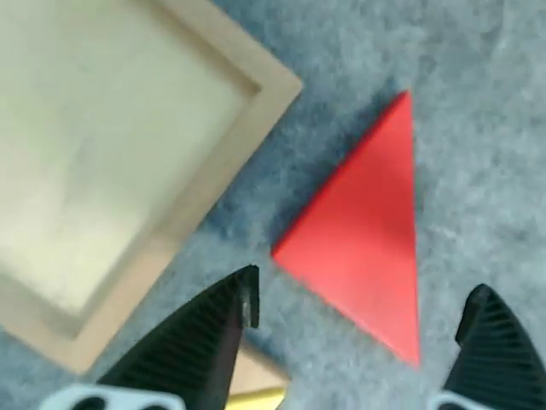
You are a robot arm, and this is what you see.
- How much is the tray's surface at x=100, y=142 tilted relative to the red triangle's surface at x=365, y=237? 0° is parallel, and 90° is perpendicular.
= 1 degree
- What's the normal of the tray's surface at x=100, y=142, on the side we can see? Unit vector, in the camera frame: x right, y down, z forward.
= [0.03, 0.18, -0.98]
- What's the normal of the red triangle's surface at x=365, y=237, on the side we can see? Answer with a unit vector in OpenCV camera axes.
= [0.05, 0.18, -0.98]
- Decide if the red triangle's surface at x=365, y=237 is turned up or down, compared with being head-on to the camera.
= down
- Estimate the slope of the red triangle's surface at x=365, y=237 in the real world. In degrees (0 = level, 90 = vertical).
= 1 degree
